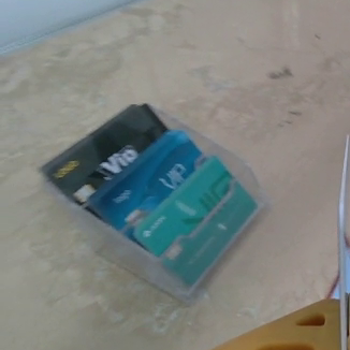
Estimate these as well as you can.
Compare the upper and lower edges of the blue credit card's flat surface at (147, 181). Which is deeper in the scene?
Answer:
Upper.
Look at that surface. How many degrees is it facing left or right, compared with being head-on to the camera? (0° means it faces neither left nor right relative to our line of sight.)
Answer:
Right by 19°.
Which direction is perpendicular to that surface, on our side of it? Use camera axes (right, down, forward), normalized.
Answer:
[0.37, -0.23, -0.90]
